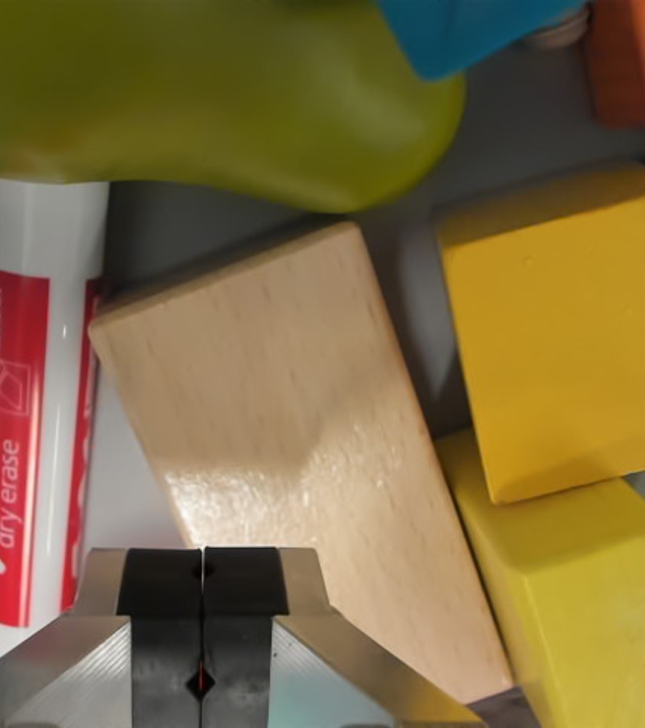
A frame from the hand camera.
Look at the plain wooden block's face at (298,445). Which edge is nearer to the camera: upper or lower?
The upper edge.

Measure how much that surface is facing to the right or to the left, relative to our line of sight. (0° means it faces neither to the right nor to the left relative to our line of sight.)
3° to the right.

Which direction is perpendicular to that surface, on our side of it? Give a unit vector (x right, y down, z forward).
(0.08, 0.28, -0.96)

